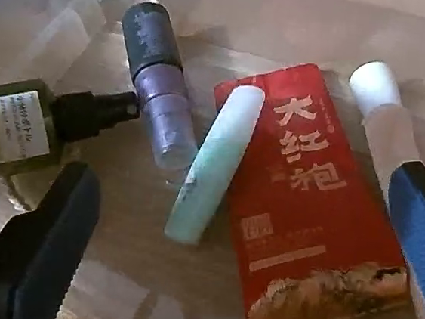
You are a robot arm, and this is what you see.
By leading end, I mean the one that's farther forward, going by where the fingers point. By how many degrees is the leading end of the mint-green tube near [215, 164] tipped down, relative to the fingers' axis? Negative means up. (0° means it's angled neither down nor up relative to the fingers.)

-35

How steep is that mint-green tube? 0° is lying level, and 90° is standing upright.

0 degrees

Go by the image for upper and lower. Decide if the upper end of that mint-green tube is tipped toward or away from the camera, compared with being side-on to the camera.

Away

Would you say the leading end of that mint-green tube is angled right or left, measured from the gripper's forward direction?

Right

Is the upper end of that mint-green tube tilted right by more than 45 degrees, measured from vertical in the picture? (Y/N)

N

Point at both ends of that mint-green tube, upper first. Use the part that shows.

[255, 85] and [175, 242]

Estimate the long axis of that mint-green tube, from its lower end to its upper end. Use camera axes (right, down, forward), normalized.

[0.42, -0.81, 0.40]

